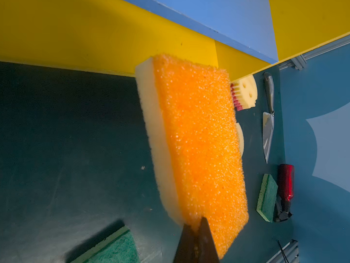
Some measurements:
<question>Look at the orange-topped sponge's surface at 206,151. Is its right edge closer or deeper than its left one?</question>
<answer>deeper</answer>
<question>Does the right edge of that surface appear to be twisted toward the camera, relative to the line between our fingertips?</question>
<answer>no</answer>
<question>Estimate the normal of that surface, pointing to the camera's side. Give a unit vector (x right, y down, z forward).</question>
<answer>x=0.65, y=-0.13, z=-0.75</answer>
